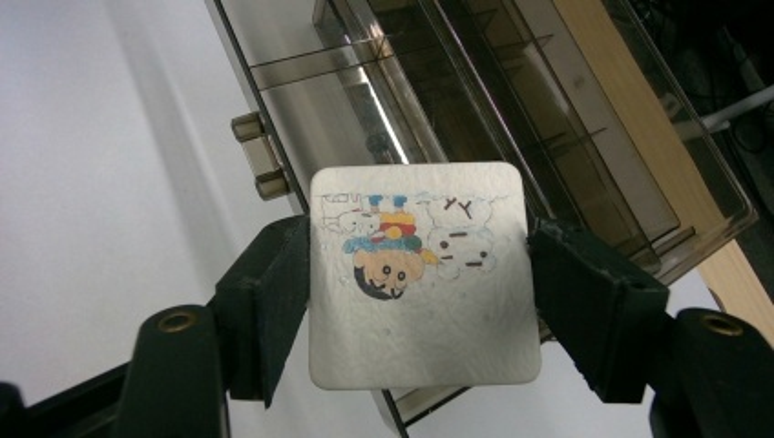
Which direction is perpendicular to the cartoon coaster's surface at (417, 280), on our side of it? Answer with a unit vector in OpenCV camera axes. [-0.01, -0.17, -0.99]
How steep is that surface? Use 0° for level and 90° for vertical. 18 deg
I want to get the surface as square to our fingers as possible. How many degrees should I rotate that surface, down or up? turn it 28 deg down
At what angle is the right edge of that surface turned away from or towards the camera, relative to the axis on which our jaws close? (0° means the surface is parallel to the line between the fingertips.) 1 deg towards
